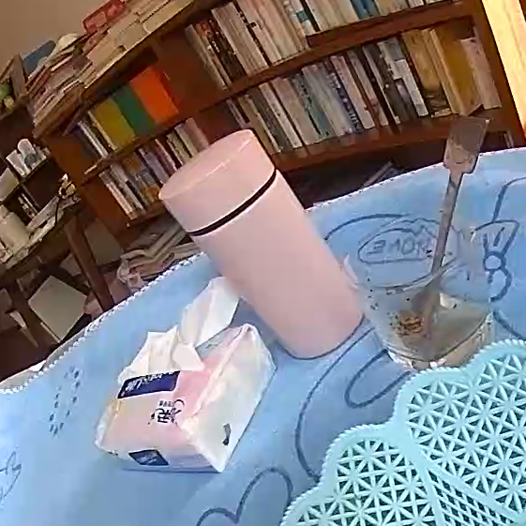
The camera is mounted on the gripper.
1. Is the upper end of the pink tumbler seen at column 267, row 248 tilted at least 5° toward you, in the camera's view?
yes
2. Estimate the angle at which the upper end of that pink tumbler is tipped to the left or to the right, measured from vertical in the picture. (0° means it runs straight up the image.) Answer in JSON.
{"direction": "left", "degrees": 35}
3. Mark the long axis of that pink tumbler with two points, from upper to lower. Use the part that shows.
column 200, row 151 and column 337, row 347
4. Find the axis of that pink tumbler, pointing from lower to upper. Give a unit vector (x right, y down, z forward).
x=-0.53, y=-0.72, z=-0.45
